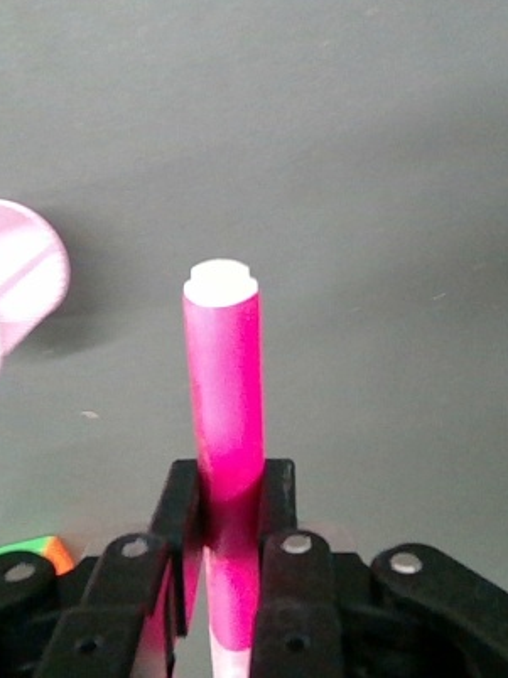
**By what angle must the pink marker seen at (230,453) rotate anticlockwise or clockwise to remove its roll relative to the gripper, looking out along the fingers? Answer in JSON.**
{"turn": "none", "degrees": 0}

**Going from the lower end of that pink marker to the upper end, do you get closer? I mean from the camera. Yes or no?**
yes

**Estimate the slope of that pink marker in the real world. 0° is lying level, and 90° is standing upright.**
2°

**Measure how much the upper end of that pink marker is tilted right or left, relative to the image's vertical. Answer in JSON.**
{"direction": "left", "degrees": 2}

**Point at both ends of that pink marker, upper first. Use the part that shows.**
(222,258) and (240,677)

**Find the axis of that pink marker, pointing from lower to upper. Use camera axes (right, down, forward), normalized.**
[-0.02, -0.91, -0.41]

